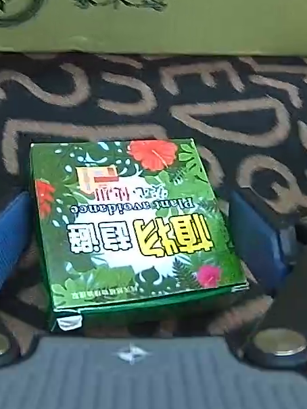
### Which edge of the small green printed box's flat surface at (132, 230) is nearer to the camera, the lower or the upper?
lower

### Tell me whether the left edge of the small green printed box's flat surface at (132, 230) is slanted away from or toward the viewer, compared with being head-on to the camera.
toward

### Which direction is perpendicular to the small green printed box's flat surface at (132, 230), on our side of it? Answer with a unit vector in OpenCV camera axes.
x=0.18, y=-0.45, z=-0.87

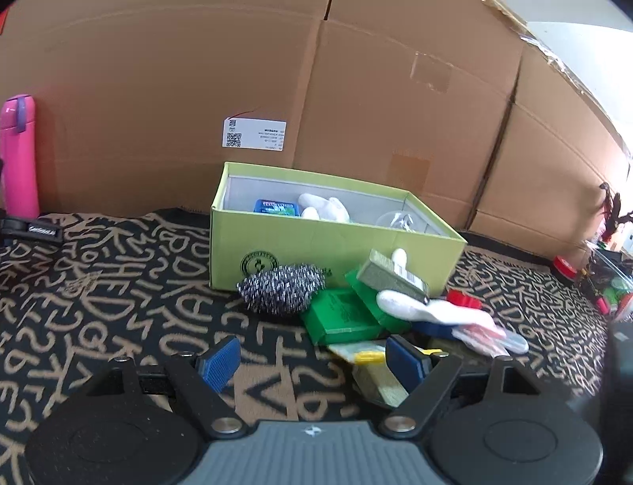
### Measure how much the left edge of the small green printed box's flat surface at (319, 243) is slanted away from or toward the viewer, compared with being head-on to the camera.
toward by 13 degrees

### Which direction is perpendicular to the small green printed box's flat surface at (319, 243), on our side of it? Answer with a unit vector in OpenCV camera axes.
x=0.19, y=0.51, z=-0.84

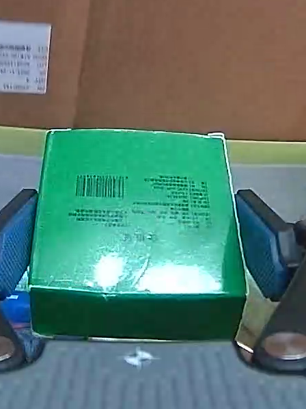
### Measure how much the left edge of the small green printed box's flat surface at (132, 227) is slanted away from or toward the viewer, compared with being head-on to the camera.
toward by 4 degrees

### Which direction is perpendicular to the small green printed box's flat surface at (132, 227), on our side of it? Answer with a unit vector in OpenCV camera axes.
x=0.08, y=-0.64, z=-0.77

